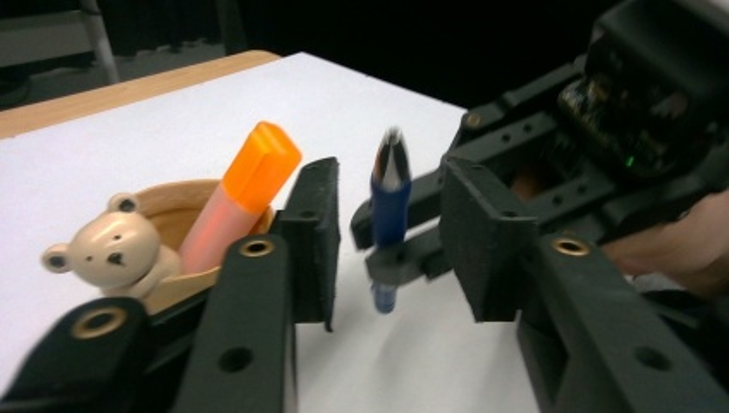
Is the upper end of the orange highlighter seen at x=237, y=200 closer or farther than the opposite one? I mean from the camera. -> Closer
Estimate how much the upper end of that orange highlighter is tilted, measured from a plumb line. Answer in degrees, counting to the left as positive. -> -33
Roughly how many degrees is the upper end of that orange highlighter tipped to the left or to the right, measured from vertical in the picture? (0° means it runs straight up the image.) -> 35° to the right
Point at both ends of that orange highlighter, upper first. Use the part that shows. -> x=285, y=132 and x=185, y=273
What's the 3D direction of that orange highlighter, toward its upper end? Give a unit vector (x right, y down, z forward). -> x=0.62, y=-0.71, z=-0.33
